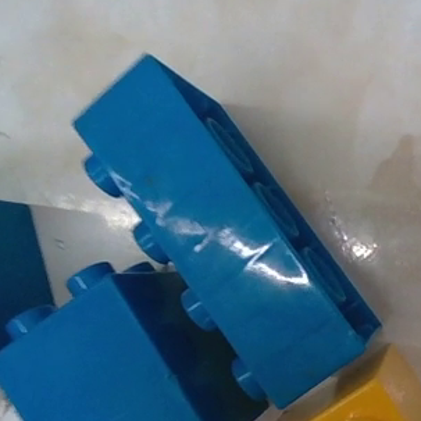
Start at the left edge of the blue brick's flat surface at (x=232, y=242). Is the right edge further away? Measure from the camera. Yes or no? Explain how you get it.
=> Normal (right, down, forward): x=-0.38, y=-0.03, z=-0.93
Result: no
